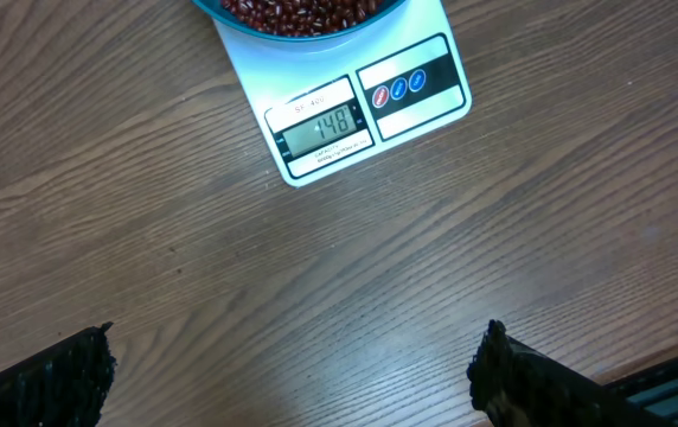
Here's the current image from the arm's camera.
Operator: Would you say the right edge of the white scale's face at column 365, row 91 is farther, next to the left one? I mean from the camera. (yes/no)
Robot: yes
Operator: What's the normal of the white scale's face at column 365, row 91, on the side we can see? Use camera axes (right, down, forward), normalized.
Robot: [0.09, 0.22, -0.97]
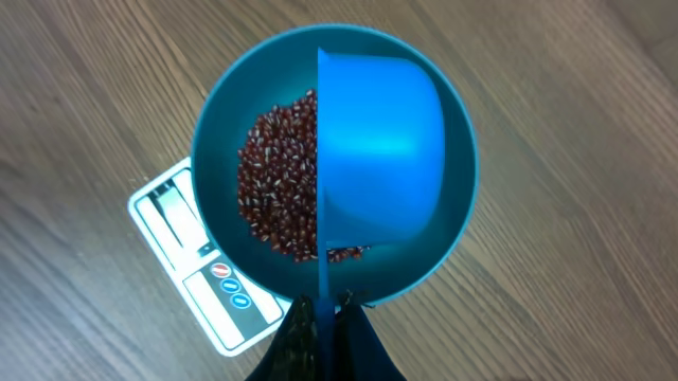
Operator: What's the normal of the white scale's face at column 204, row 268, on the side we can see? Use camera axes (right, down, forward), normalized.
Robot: [-0.01, -0.03, -1.00]
